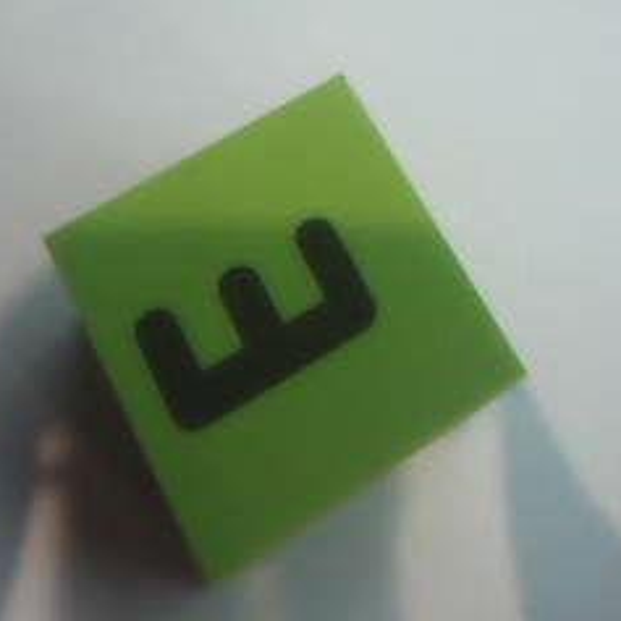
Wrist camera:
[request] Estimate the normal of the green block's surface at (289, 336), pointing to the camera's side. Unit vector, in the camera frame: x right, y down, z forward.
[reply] (0.04, -0.20, -0.98)
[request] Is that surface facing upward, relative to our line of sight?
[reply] yep
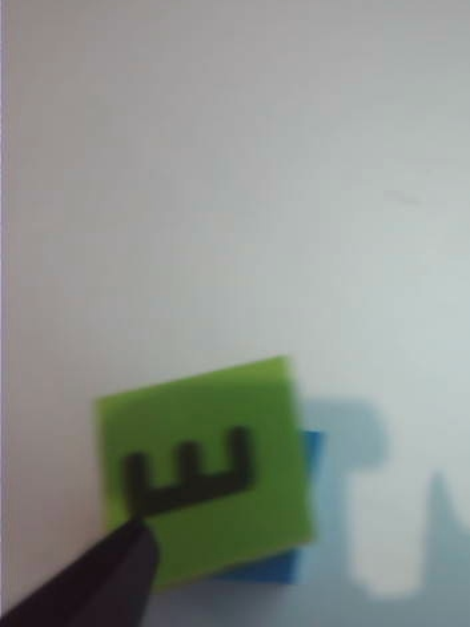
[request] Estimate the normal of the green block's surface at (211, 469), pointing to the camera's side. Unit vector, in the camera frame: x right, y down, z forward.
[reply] (-0.11, -0.37, -0.92)
